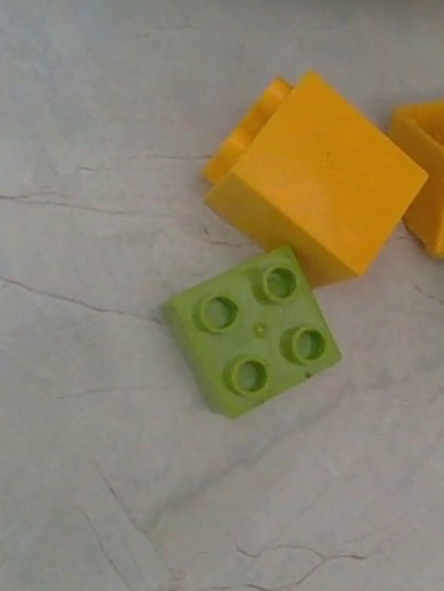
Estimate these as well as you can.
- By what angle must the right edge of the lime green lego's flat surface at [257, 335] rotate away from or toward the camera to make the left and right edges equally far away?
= Turn it toward the camera by 15°.
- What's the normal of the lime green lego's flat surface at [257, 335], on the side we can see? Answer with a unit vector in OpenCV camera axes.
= x=0.21, y=-0.05, z=-0.98
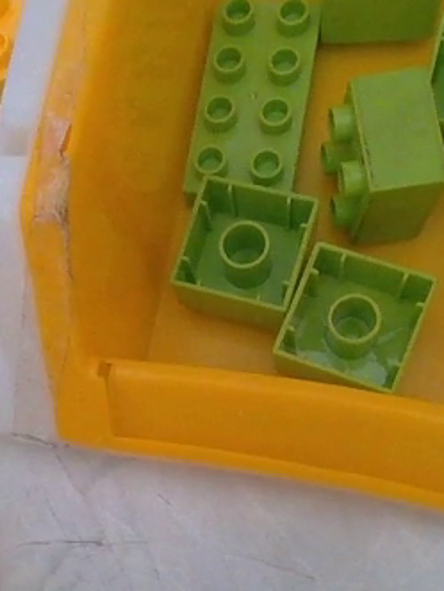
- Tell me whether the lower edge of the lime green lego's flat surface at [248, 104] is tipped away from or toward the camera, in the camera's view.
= Toward.
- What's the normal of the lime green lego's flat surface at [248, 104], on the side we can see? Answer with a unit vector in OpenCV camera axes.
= x=-0.10, y=-0.33, z=-0.94
